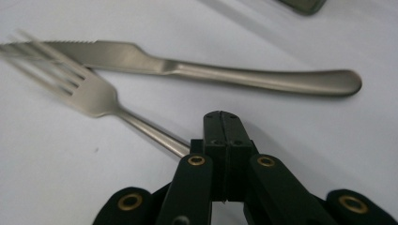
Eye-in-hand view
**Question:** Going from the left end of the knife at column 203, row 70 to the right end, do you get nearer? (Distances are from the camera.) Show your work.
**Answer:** Ends: right column 358, row 93; left column 45, row 48
Axis, left to right (right, down, forward): [0.98, 0.17, -0.12]
Result: yes

